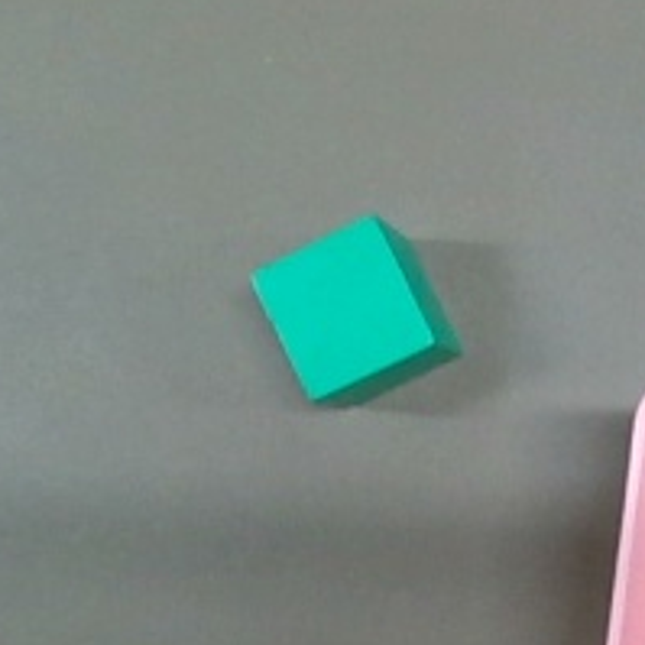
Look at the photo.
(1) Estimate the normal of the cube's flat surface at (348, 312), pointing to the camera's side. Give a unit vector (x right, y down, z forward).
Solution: (-0.32, -0.08, -0.94)
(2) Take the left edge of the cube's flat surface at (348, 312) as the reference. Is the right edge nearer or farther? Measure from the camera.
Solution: nearer
